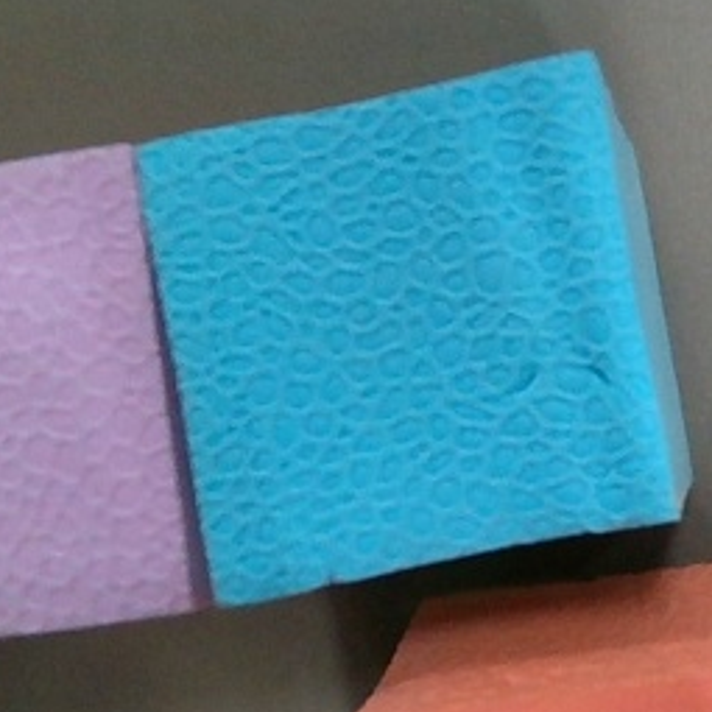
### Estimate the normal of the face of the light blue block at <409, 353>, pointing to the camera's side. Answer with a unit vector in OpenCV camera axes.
[-0.31, -0.06, -0.95]

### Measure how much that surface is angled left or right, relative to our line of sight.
16 deg left

